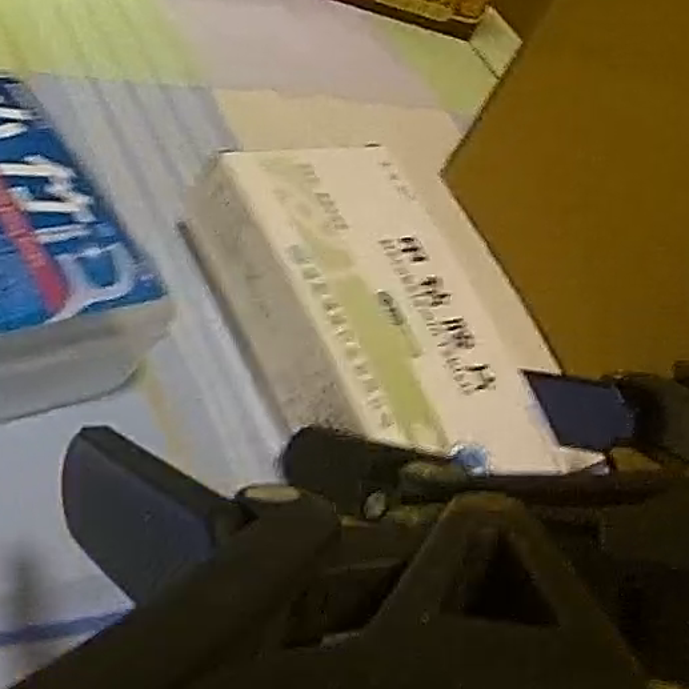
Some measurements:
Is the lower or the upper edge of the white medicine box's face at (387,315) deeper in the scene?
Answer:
upper
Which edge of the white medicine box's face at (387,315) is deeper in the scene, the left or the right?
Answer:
right
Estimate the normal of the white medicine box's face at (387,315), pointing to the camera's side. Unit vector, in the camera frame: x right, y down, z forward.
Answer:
[0.56, -0.53, -0.64]
